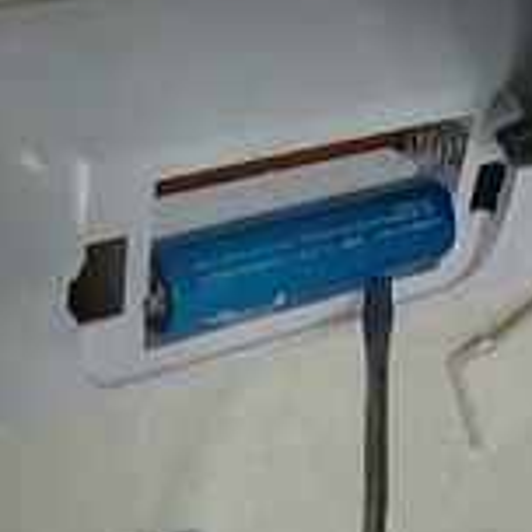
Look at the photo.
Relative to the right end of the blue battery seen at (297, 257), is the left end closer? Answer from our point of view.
yes
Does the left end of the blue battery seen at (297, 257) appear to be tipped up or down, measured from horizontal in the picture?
down
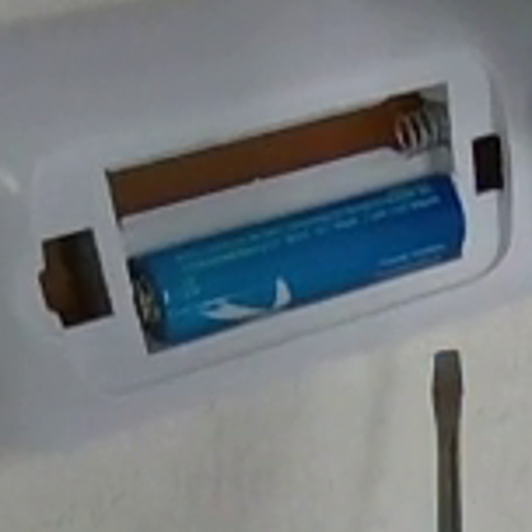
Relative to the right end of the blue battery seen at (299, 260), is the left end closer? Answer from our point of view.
yes
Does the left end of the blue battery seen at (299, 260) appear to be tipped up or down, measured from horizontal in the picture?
down
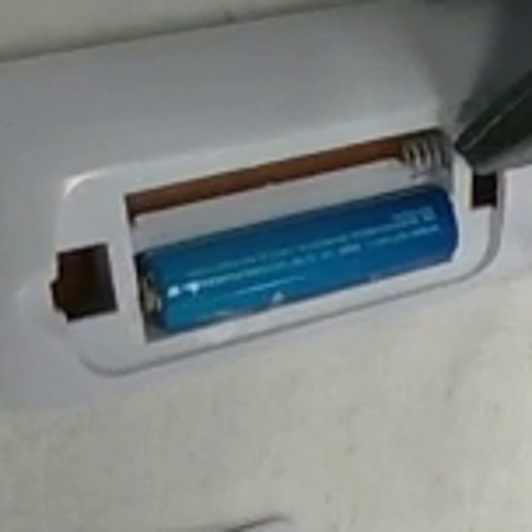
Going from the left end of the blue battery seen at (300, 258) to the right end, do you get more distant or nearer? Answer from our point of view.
more distant
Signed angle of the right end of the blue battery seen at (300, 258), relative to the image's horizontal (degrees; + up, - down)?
14
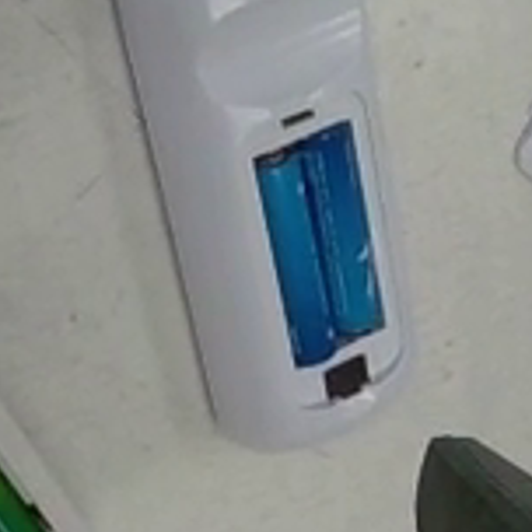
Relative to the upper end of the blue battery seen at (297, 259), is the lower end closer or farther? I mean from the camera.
farther
